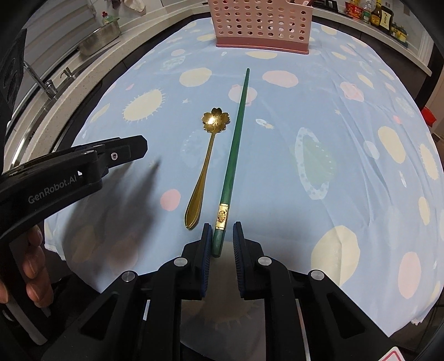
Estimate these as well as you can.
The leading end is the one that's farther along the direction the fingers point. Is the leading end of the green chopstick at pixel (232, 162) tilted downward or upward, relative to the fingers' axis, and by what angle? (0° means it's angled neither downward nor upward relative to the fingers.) Up by 53°.
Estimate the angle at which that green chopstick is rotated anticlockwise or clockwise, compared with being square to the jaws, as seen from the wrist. Clockwise by 13°.
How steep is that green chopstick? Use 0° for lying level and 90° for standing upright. 1°.
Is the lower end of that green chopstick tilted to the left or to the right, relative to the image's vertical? Left.
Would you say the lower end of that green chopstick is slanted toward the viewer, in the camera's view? Yes.
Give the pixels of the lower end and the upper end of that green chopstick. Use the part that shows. (214, 257) and (248, 68)
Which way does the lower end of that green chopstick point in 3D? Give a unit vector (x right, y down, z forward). [-0.18, 0.90, -0.41]
